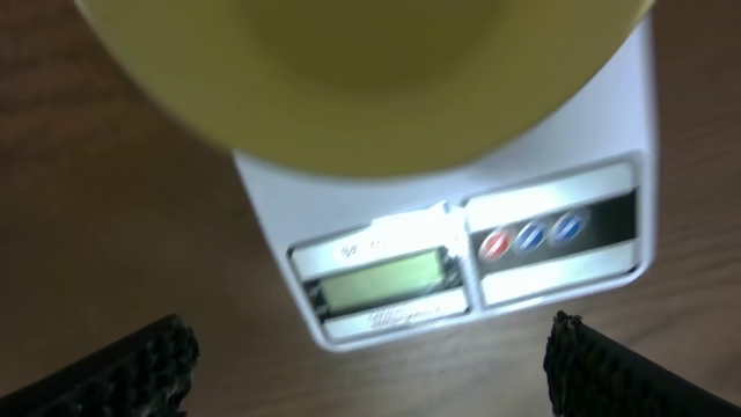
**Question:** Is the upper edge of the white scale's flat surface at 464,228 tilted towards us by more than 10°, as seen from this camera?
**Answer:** yes

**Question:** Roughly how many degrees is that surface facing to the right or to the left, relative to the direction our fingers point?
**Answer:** 1° right

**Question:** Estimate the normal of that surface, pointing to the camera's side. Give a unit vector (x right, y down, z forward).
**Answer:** x=0.00, y=0.39, z=-0.92

